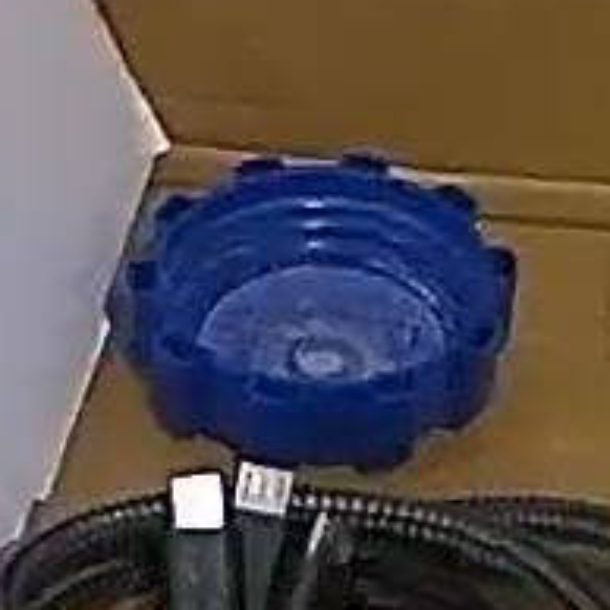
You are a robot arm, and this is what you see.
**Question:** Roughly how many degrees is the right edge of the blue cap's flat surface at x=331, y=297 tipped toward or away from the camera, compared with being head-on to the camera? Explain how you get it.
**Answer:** Normal (right, down, forward): x=0.01, y=-0.70, z=-0.71
Result: away by 2°

